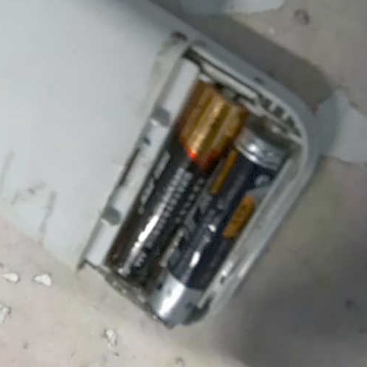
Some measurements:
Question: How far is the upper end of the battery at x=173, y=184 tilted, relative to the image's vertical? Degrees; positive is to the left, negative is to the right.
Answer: -29

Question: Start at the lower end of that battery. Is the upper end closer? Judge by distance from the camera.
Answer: Yep.

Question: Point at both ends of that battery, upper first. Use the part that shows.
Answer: x=225, y=92 and x=122, y=277

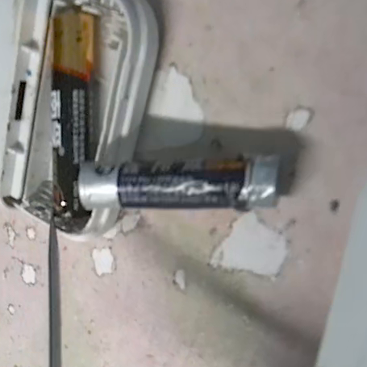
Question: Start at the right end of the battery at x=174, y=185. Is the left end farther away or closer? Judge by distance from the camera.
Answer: Farther away.

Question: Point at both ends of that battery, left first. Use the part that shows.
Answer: x=78, y=189 and x=278, y=181

